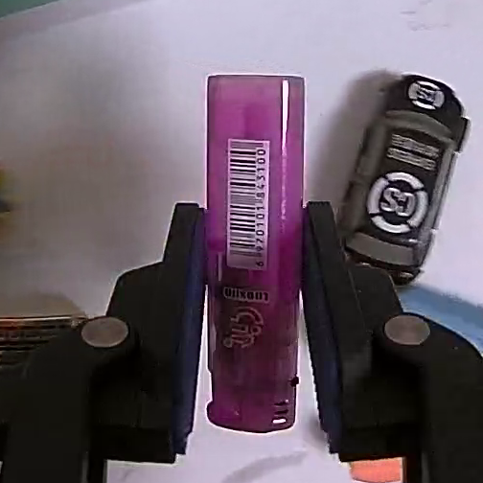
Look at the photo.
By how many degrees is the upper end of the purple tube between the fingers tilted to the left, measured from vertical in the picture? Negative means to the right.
0
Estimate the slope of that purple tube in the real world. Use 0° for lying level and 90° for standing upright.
18 degrees
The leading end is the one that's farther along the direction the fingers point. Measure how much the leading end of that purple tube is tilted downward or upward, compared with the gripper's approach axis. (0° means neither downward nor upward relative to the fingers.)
70 degrees up
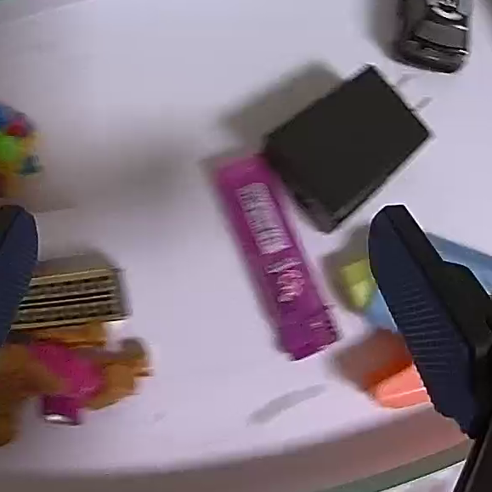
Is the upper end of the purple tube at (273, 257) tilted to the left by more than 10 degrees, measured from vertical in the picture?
Yep
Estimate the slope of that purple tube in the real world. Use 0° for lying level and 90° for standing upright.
0 degrees
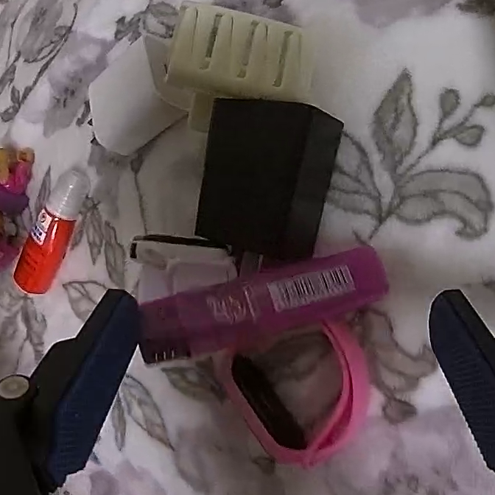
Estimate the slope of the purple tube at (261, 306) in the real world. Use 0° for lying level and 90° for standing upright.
45 degrees
